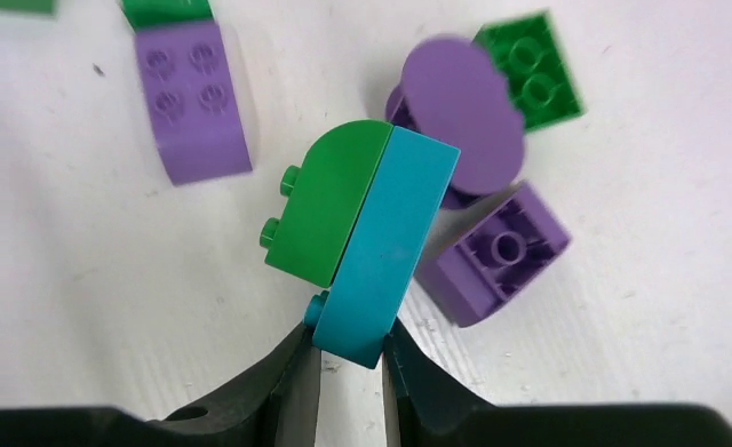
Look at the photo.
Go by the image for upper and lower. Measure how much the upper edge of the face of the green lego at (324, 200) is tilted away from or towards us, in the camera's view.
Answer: 6° away
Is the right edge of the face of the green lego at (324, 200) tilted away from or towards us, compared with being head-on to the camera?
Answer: towards
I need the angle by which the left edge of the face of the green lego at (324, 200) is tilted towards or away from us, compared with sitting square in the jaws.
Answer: 4° away
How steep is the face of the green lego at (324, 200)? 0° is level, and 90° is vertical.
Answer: 15°
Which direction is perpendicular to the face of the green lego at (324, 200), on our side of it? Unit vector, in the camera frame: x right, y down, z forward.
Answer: [-0.09, -0.06, -0.99]
